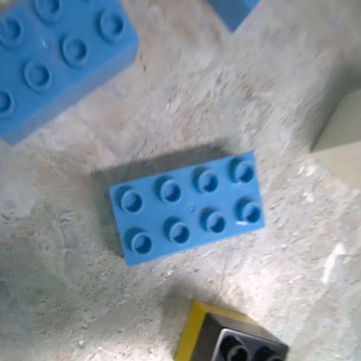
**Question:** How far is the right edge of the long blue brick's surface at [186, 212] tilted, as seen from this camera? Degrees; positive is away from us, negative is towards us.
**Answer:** 16

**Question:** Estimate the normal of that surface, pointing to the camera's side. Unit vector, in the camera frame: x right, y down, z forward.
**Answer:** (0.25, -0.06, -0.97)

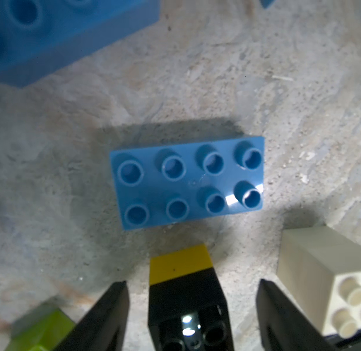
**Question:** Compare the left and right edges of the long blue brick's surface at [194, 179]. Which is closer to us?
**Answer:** The left edge

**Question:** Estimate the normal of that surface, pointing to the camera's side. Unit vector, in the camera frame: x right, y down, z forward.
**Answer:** (0.11, 0.25, -0.96)

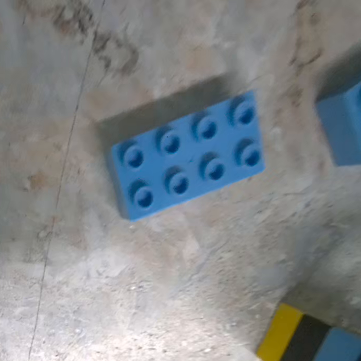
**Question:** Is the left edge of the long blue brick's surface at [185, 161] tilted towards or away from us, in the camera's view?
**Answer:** Towards us

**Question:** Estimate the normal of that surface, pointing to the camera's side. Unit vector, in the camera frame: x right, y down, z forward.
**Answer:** (0.33, 0.00, -0.94)

